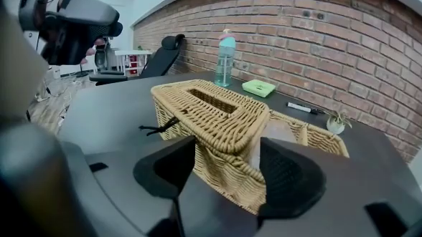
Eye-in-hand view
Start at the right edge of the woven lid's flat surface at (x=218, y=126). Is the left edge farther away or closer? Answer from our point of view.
closer

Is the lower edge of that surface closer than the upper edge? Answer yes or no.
yes

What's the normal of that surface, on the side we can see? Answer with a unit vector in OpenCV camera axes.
x=0.14, y=-0.76, z=-0.64

